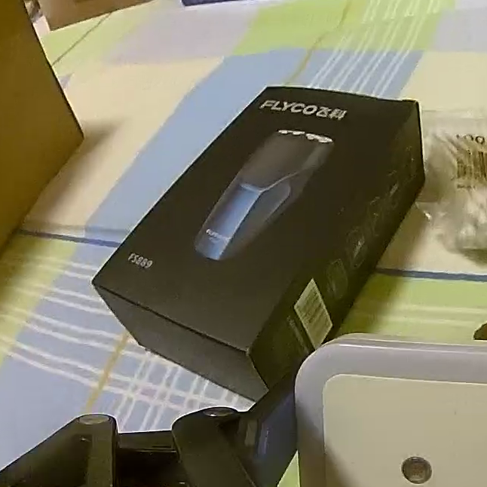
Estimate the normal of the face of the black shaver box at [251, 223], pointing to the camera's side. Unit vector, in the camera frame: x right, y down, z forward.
x=-0.32, y=-0.64, z=-0.70
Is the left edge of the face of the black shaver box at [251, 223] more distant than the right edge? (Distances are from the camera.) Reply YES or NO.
YES
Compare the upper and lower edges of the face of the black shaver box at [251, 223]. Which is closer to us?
the lower edge
